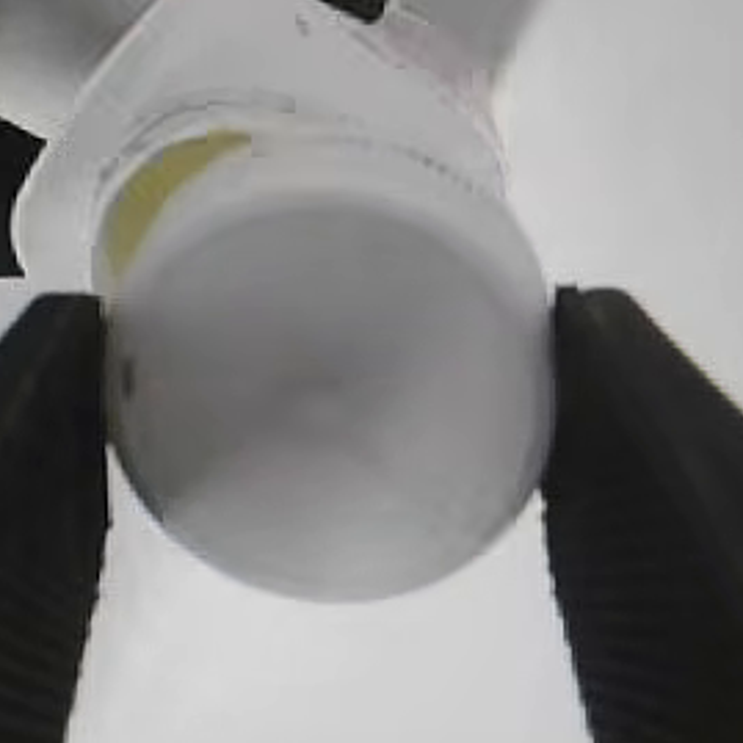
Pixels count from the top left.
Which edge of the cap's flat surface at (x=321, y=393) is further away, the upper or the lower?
Lower
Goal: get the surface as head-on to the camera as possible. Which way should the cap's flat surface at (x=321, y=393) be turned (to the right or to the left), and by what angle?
Turn it 4 deg right
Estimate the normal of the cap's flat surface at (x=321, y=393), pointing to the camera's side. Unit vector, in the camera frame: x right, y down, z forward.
[-0.03, 0.26, -0.97]
